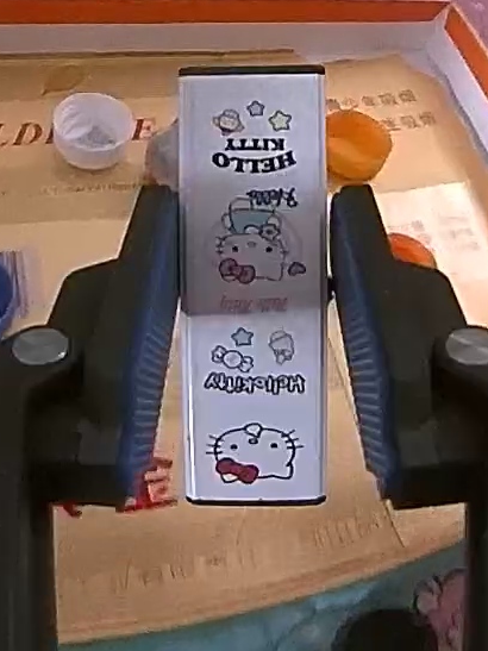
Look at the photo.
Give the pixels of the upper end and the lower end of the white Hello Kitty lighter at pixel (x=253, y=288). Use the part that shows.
(x=247, y=66) and (x=259, y=507)
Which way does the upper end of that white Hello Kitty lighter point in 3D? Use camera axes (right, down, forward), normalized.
x=-0.02, y=-0.98, z=-0.19
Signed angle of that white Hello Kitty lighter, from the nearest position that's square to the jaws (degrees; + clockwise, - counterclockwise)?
-2
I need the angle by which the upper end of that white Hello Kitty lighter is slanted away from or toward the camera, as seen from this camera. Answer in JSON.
{"direction": "toward", "degrees": 9}
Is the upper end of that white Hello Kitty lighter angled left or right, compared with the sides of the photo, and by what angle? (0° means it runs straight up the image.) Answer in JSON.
{"direction": "left", "degrees": 2}
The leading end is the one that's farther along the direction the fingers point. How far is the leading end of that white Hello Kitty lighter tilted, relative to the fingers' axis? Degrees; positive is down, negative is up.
-61
